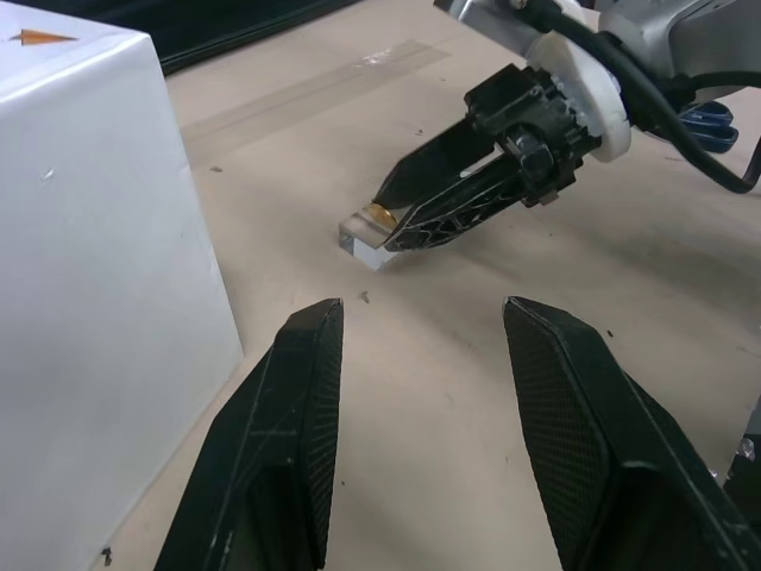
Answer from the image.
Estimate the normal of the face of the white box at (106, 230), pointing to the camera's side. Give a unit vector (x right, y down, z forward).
x=0.93, y=0.27, z=-0.25

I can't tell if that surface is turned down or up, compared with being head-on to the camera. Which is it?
down

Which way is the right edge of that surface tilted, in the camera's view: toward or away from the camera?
away from the camera

